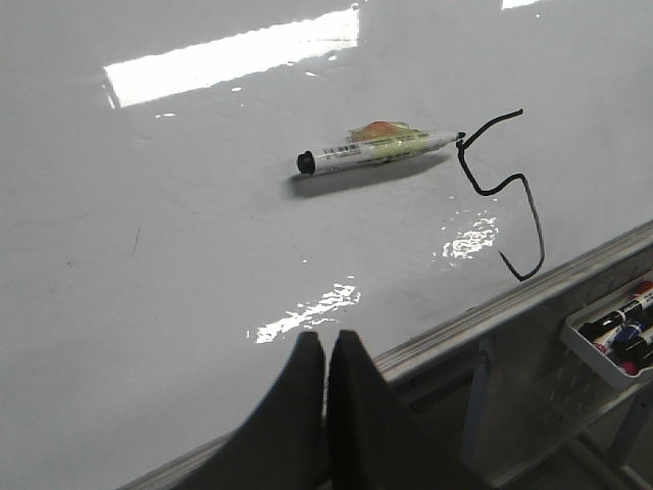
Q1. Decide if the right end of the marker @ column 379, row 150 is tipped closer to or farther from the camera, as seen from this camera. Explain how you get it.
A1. Ends: right column 464, row 133; left column 297, row 166
Axis, left to right (right, down, forward): [0.91, -0.23, 0.33]
Result: Farther

